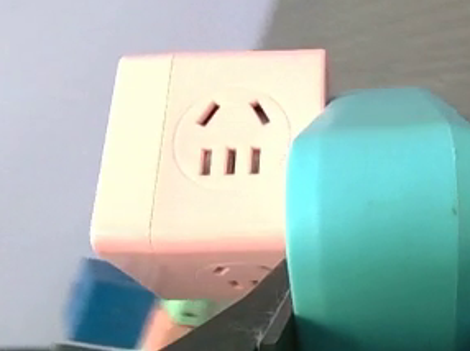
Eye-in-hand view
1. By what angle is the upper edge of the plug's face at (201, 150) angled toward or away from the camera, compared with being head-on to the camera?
Away from the camera by 30°.
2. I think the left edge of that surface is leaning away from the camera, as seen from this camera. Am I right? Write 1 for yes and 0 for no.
1
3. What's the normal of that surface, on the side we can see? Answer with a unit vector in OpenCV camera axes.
x=-0.23, y=-0.45, z=-0.86
